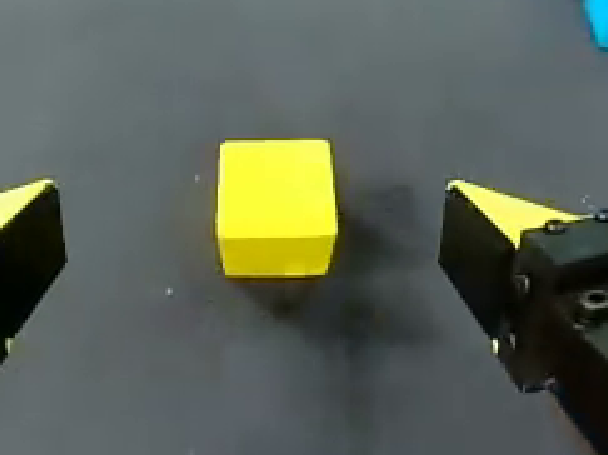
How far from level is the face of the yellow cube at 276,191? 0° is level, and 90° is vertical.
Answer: 2°
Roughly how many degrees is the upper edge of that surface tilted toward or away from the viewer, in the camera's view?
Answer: 30° away
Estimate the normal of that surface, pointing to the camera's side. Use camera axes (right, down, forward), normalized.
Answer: x=0.01, y=-0.44, z=-0.90
